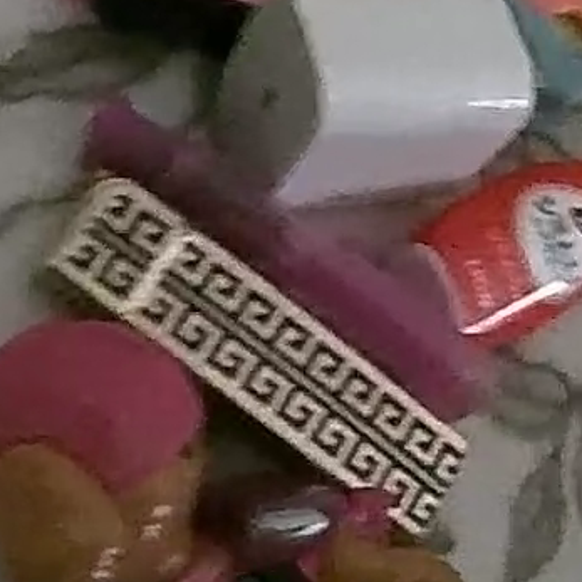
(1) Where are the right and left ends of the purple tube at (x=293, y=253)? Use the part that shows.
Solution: (x=488, y=394) and (x=89, y=120)
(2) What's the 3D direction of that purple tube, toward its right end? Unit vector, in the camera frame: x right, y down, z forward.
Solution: x=0.82, y=0.54, z=0.16
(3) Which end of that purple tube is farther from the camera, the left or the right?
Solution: the right end
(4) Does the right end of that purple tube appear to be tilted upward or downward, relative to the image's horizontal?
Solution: downward
